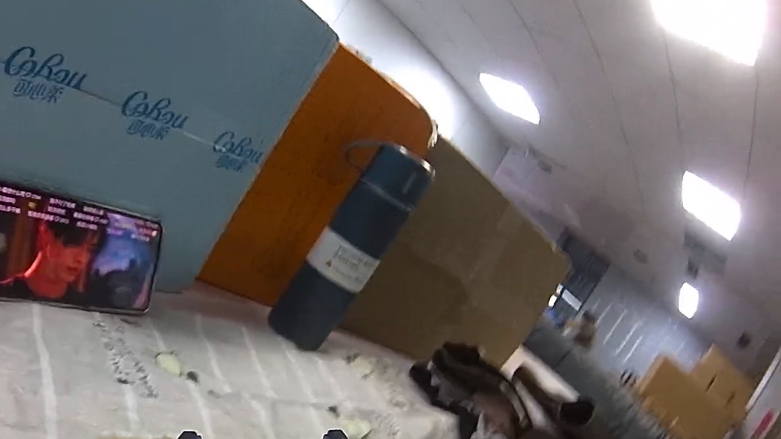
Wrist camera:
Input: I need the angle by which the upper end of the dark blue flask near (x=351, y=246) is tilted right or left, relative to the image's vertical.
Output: Right by 34 deg
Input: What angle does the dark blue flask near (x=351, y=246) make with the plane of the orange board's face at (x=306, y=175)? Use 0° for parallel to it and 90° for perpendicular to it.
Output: 2 deg
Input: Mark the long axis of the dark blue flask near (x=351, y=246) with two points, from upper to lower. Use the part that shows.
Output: (x=413, y=152) and (x=287, y=340)
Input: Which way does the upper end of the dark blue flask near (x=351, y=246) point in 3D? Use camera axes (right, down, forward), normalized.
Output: [0.57, -0.82, -0.02]
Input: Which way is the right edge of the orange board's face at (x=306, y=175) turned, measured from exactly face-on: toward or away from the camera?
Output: Away
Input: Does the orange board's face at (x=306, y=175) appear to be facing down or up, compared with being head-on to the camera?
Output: Down
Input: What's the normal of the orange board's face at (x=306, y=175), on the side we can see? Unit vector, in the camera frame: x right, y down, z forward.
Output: [0.48, 0.38, -0.79]
